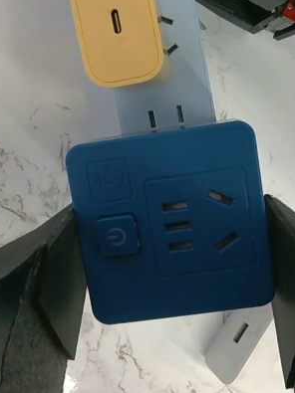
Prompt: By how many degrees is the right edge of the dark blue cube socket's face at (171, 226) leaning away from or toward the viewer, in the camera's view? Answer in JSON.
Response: {"direction": "toward", "degrees": 2}

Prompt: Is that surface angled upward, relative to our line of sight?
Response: No.

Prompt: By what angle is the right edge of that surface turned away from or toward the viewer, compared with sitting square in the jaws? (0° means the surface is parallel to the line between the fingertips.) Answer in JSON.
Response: {"direction": "none", "degrees": 0}

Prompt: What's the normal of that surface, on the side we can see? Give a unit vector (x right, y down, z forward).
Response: [-0.09, 0.18, -0.98]

